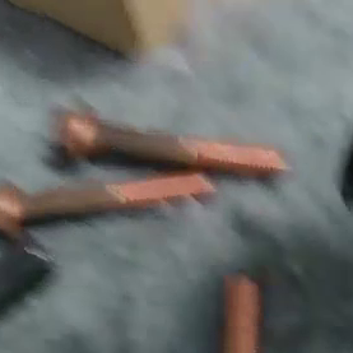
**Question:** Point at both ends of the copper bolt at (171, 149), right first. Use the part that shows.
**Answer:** (289, 167) and (56, 130)

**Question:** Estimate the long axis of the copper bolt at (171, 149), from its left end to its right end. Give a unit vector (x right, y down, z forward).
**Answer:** (0.95, 0.17, -0.27)

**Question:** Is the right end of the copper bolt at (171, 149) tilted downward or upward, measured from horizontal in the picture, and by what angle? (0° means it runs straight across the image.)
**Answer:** 9° down.

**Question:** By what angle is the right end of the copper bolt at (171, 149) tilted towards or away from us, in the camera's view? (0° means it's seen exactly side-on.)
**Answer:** 17° towards.

